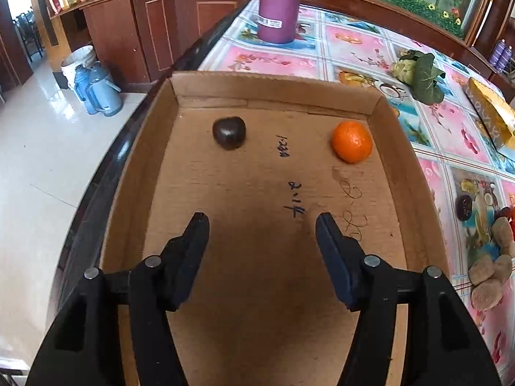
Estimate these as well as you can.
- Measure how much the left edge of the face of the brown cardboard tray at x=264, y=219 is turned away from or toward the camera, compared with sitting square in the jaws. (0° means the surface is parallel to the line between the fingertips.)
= 3 degrees toward
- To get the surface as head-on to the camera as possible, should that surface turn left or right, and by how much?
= turn it 5 degrees left
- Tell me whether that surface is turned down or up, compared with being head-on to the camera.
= up
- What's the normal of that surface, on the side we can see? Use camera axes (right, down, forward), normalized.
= (0.05, -0.44, -0.90)
